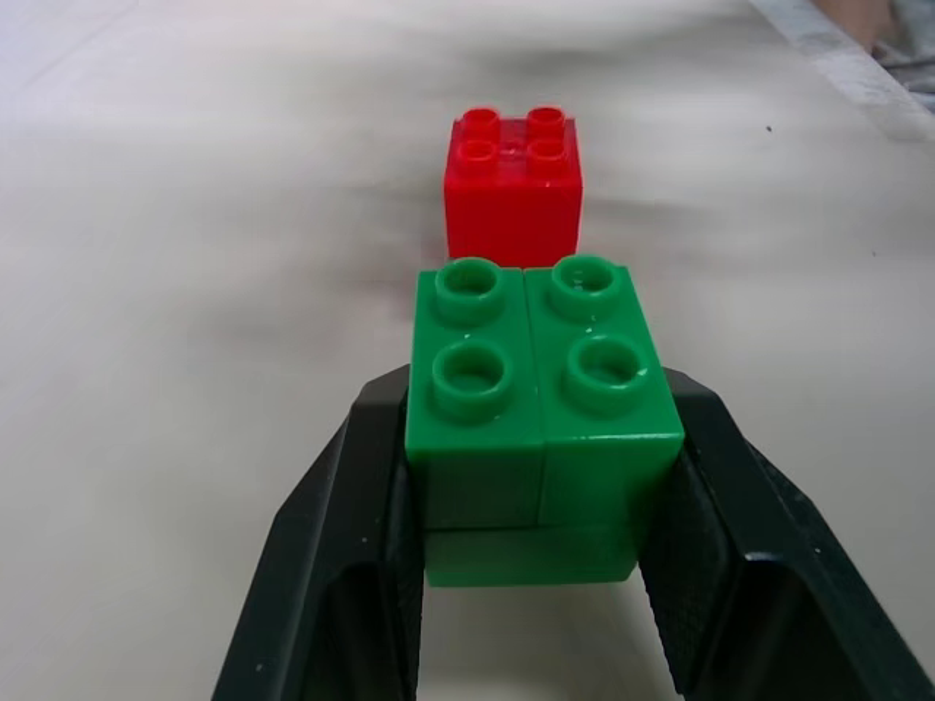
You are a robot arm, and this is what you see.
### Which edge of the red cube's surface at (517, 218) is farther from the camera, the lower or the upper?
lower

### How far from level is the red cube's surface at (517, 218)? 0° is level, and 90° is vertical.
86°

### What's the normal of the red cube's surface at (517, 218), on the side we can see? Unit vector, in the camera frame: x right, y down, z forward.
[-0.04, 0.69, -0.72]

